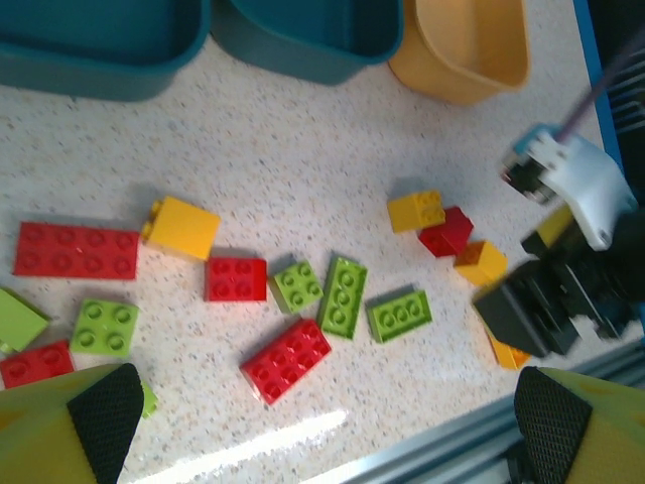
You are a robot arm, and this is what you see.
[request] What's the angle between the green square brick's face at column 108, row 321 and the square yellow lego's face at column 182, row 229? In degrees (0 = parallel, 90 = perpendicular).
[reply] 1 degree
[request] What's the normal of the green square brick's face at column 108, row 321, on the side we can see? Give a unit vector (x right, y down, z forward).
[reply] x=0.50, y=-0.15, z=-0.86
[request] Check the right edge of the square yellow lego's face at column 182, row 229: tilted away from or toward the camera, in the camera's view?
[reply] away
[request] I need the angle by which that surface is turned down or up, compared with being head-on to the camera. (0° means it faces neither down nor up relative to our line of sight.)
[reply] up by 9 degrees
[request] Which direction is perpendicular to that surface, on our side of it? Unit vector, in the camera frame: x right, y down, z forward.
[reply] x=0.48, y=-0.13, z=-0.87
